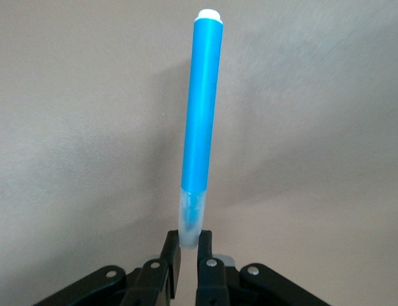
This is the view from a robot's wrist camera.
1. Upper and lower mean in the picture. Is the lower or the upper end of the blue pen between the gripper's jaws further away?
lower
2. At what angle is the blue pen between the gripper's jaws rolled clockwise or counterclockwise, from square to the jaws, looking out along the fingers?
clockwise by 6 deg
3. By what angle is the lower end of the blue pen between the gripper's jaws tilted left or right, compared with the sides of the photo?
left by 5 deg
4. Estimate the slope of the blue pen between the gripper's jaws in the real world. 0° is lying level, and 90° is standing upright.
5 deg
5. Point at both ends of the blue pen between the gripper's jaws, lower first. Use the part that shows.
(x=188, y=248) and (x=209, y=9)
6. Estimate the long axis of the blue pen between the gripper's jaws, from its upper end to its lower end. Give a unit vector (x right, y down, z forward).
x=-0.09, y=0.96, z=0.26
